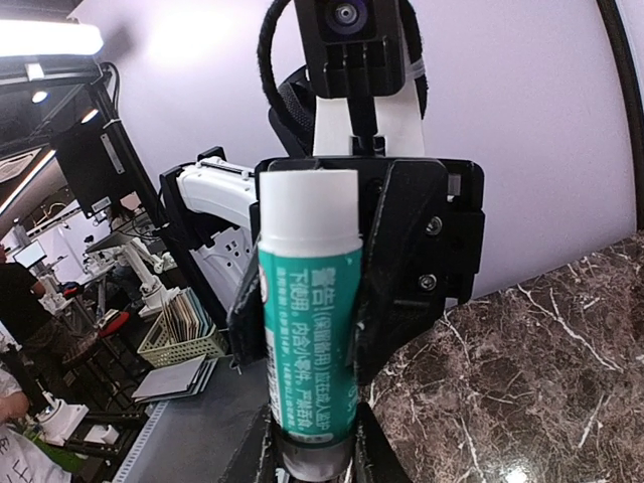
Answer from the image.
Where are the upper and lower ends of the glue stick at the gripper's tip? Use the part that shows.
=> (304,170) and (320,482)
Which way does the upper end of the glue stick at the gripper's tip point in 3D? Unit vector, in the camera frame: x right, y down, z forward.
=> [-0.04, -0.98, -0.21]
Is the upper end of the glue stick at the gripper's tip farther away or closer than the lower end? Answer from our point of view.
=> closer
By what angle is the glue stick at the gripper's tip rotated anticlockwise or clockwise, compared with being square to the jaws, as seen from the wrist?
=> 2° anticlockwise
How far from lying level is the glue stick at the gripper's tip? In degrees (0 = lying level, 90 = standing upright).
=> 67°
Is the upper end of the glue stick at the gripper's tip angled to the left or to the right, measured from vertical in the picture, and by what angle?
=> 3° left
